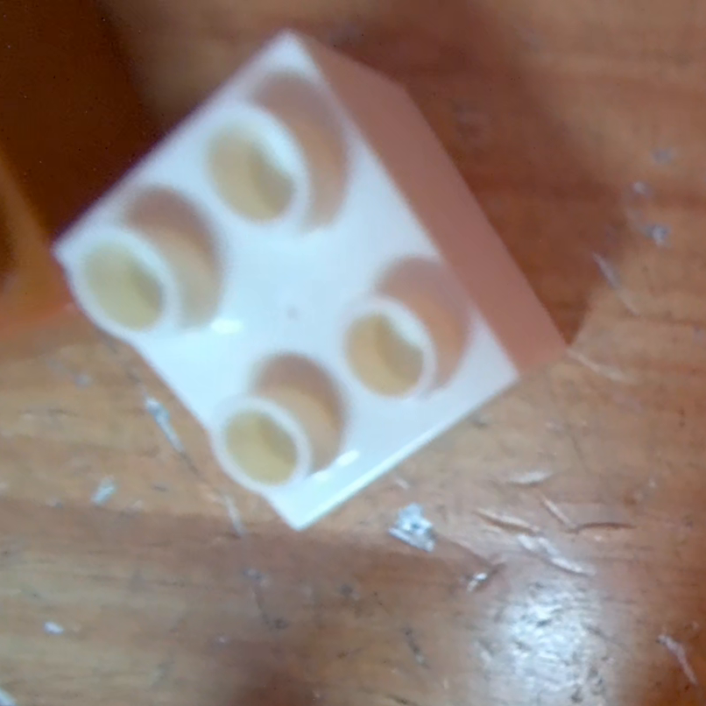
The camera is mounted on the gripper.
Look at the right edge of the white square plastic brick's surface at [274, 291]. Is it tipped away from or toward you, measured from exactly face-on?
Toward me
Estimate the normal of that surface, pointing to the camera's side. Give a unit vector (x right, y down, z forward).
(-0.47, 0.17, -0.86)
